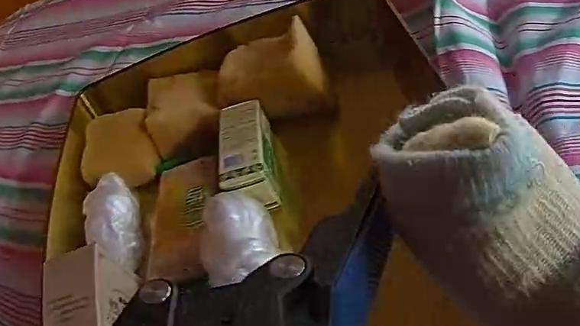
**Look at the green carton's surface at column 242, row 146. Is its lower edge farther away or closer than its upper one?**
Closer.

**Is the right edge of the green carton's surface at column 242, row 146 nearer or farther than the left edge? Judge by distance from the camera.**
Nearer.

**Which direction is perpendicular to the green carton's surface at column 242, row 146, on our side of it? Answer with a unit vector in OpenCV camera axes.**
[-0.32, -0.63, -0.71]

